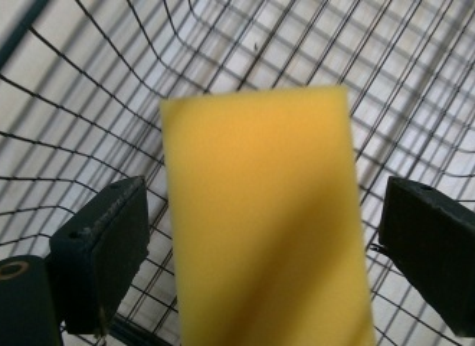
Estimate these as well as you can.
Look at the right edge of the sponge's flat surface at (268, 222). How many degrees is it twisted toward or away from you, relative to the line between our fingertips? 4° away from me
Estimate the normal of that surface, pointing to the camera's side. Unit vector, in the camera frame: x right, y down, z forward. (0.07, -0.07, -1.00)
